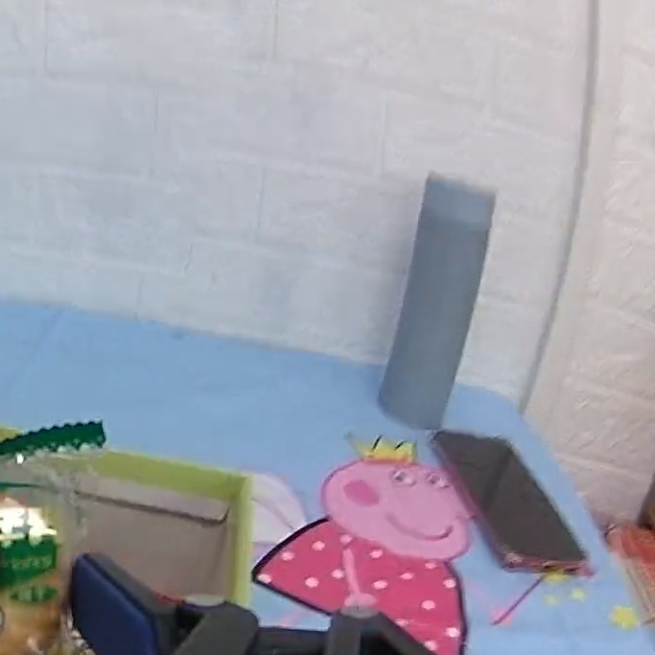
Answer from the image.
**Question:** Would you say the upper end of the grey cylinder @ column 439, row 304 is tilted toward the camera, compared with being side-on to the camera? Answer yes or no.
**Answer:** Yes

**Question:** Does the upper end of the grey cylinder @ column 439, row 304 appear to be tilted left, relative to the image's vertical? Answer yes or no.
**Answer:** No

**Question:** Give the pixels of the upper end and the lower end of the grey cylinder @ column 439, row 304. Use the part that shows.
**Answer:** column 458, row 182 and column 410, row 425

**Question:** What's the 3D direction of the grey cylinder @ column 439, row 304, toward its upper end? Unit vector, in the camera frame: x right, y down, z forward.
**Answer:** (0.19, -0.94, -0.28)

